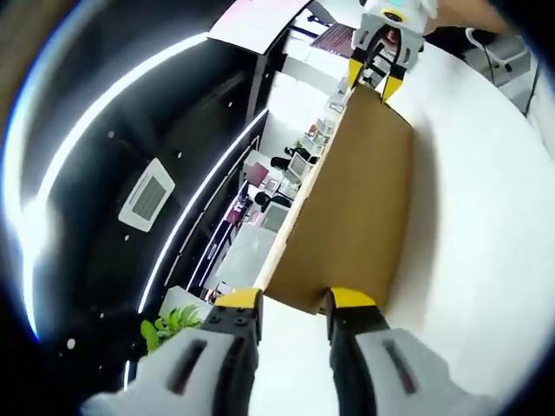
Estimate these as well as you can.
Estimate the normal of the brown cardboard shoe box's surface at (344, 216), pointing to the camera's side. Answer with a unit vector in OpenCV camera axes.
(0.21, -0.25, -0.94)
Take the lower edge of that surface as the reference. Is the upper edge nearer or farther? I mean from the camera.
Farther.
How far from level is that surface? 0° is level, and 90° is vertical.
88°.
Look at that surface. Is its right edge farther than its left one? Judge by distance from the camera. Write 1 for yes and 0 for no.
1
